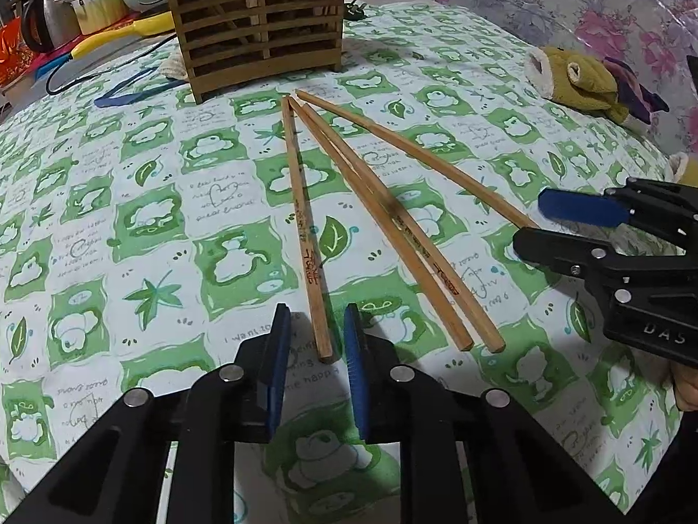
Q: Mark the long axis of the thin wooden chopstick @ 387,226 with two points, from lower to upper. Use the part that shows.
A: 469,349 and 298,109
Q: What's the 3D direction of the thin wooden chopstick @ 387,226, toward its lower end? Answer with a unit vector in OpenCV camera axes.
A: (0.45, 0.77, -0.45)
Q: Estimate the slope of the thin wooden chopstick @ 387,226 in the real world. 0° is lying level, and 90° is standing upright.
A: 0 degrees.
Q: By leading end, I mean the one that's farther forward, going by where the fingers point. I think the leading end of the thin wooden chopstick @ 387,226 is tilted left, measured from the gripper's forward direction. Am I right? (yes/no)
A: Yes.
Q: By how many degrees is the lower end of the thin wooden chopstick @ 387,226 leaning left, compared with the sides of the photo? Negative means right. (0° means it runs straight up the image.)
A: -35
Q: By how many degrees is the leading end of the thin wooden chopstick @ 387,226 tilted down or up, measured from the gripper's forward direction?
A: 37 degrees up.
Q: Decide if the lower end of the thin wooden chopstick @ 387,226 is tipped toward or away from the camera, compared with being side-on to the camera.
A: Toward.
